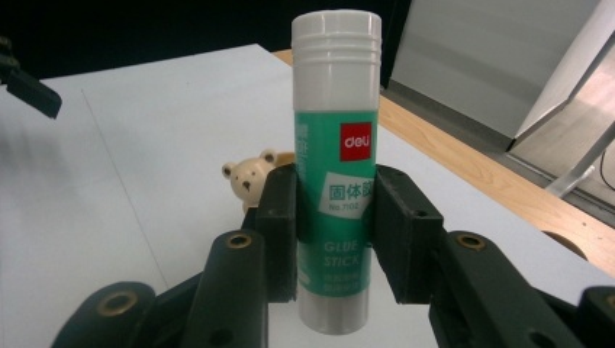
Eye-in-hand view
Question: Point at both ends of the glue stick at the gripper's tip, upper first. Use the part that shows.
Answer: x=338, y=10 and x=332, y=333

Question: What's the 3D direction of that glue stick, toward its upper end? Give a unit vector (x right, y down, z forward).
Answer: [0.00, -0.98, -0.20]

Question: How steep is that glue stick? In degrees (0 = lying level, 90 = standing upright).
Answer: 59°.

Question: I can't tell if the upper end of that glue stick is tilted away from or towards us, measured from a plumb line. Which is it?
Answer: Away.

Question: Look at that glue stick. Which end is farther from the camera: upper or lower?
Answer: Lower.

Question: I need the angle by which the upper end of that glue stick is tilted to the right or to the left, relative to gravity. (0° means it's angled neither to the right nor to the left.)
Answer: Left by 11°.

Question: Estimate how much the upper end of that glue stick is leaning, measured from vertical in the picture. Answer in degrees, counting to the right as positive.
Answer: 1

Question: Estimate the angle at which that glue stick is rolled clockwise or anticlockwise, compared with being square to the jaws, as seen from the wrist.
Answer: 0°.

